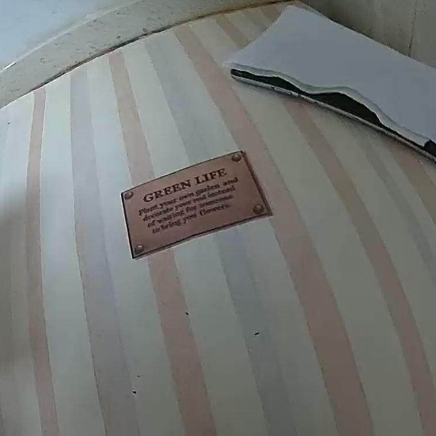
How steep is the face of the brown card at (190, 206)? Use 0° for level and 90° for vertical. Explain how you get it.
Normal (right, down, forward): [-0.21, -0.53, -0.82]
Up: [-0.20, -0.53, -0.82]
Result: 0 deg
